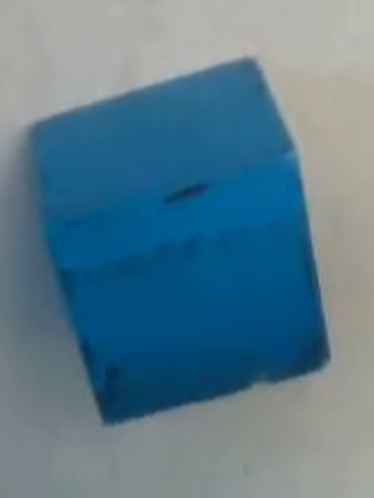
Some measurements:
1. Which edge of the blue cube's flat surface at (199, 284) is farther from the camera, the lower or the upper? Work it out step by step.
Normal (right, down, forward): x=0.09, y=0.44, z=-0.90
Result: lower
